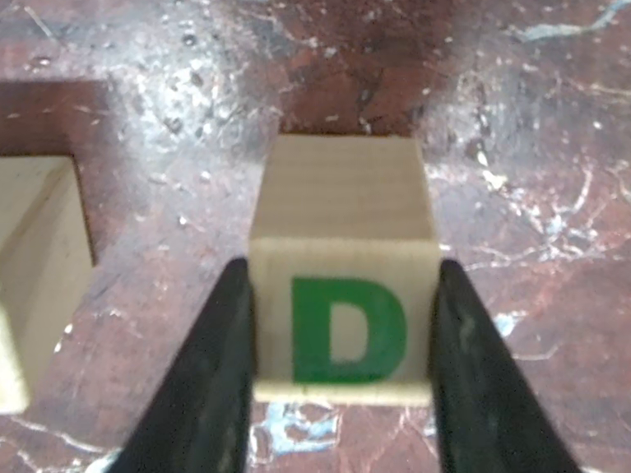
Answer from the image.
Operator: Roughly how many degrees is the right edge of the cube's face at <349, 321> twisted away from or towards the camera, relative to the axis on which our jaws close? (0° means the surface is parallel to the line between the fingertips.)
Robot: 0 deg
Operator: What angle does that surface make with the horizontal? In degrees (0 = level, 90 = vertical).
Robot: 9 deg
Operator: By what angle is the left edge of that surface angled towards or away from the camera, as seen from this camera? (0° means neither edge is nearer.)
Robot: 0 deg
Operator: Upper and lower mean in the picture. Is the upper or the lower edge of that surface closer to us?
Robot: upper
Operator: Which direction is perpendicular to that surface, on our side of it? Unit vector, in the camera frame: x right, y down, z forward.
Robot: x=-0.05, y=0.55, z=-0.83
